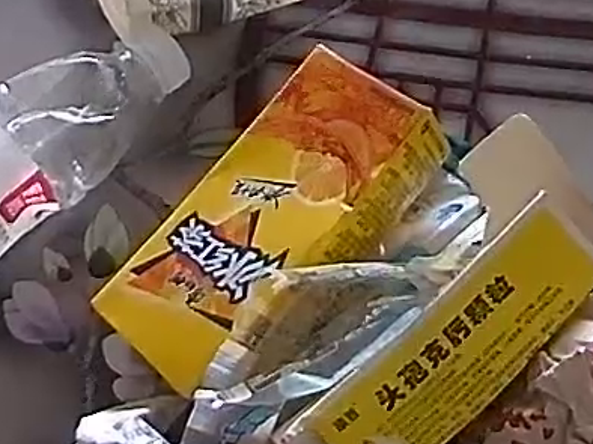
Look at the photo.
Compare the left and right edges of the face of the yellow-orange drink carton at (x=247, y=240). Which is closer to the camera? the right edge
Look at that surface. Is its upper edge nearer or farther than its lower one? farther
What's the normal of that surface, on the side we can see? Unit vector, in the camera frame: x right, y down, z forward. (-0.28, -0.36, -0.89)
